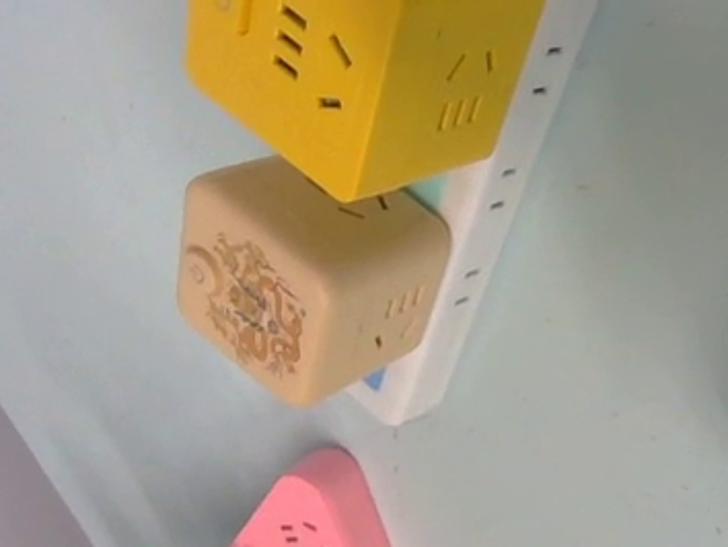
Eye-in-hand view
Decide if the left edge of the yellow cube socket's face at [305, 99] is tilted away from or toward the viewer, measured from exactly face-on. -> Away from the viewer.
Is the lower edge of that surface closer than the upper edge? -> Nope.
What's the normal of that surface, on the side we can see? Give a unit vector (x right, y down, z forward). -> (-0.68, 0.32, -0.66)
